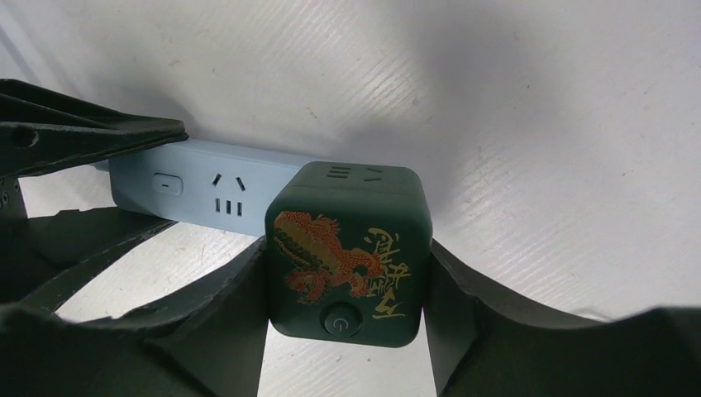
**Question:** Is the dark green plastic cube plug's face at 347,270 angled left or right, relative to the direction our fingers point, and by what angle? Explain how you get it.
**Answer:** Normal (right, down, forward): x=-0.08, y=0.34, z=-0.94
Fingers: x=0.00, y=-0.77, z=0.64
Result: 5 degrees left

